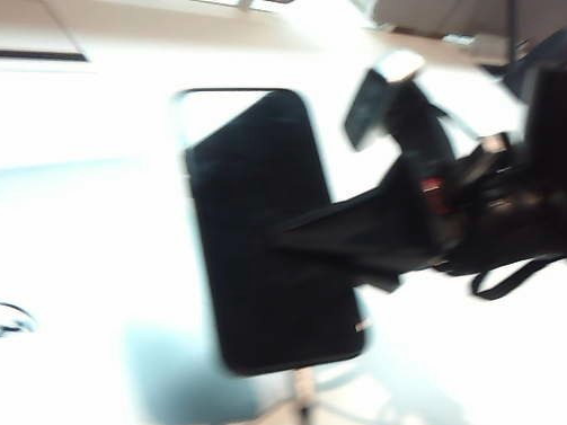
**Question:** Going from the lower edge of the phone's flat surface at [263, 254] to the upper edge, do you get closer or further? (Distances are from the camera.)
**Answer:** Further.

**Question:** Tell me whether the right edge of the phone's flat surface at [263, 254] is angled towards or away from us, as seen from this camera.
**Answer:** Away from us.

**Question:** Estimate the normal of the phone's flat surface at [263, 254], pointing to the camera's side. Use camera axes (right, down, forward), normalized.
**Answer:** [0.18, -0.40, -0.90]

